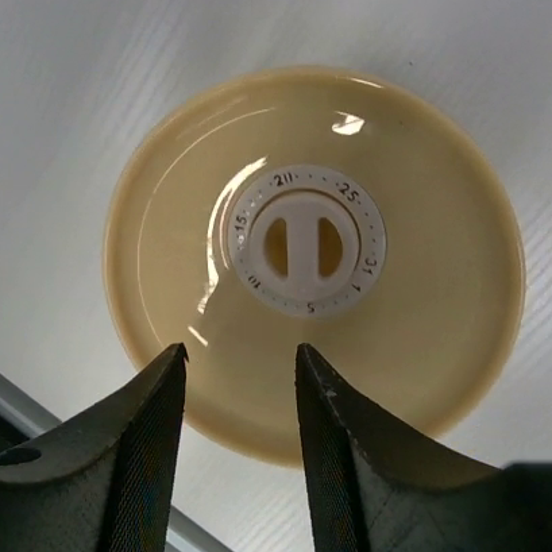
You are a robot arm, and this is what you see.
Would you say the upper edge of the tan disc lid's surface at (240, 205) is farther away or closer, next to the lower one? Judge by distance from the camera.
Closer

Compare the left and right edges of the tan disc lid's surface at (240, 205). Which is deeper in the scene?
The left edge

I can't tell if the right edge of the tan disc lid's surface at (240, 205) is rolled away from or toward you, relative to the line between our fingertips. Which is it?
Toward me

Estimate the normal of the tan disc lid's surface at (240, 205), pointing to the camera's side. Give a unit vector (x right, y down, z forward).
[-0.15, 0.31, -0.94]

